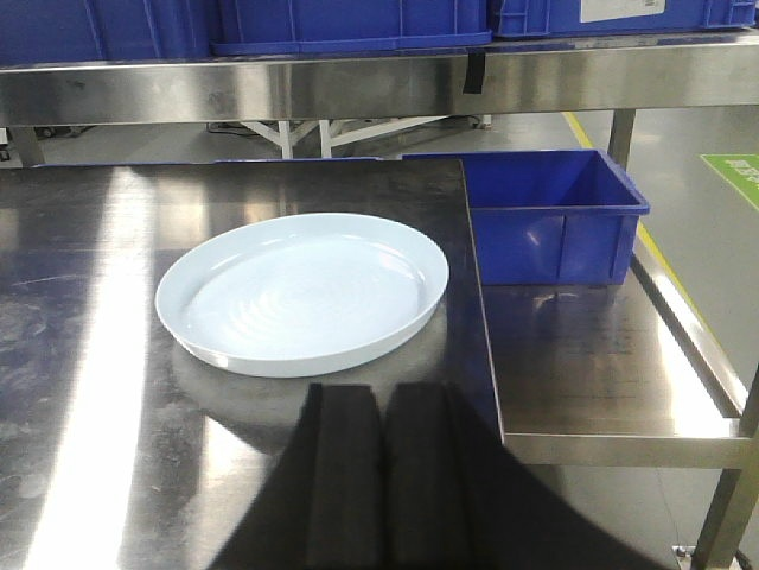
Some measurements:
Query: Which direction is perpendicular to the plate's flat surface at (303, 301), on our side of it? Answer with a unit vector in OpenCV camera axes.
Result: x=-0.05, y=-0.84, z=-0.54
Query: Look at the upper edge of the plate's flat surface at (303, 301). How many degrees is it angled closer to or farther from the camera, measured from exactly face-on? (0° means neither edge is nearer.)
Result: 56° farther
